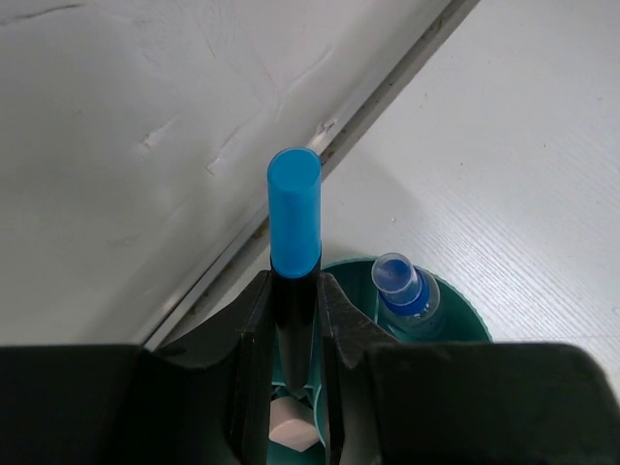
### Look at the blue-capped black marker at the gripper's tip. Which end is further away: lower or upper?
Lower.

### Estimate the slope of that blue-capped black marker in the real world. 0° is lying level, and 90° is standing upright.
41 degrees.

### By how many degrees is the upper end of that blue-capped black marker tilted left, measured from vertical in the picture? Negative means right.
1

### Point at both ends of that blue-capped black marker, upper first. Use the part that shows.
column 291, row 148 and column 296, row 390

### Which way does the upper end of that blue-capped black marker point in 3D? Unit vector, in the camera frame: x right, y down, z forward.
[0.01, -0.76, -0.65]

